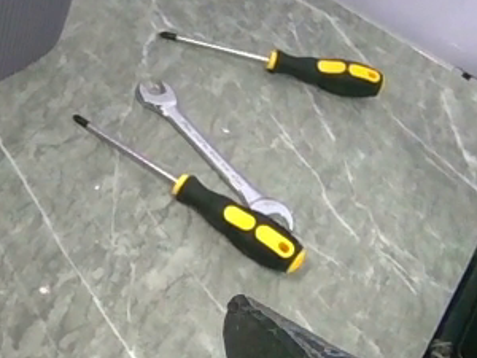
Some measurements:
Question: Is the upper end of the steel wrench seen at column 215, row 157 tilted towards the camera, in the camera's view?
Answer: No.

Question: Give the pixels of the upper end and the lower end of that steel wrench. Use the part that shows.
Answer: column 141, row 82 and column 290, row 234

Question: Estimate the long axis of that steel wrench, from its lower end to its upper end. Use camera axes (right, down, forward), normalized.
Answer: x=-0.67, y=-0.70, z=0.26

